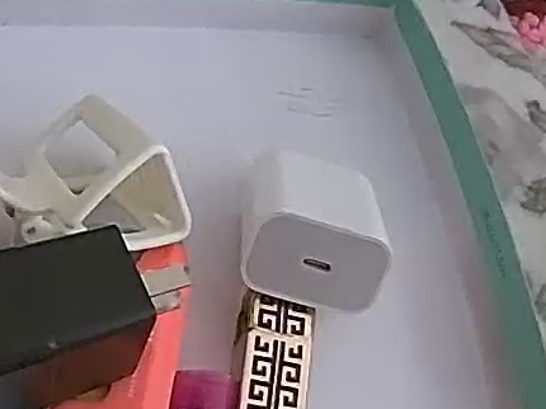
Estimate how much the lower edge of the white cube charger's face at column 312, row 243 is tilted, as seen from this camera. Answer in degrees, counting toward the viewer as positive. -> -29
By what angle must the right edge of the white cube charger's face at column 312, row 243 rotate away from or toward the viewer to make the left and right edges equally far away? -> turn it 6 deg toward the viewer
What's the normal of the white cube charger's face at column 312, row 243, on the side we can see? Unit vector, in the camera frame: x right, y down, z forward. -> [0.05, 0.44, -0.90]
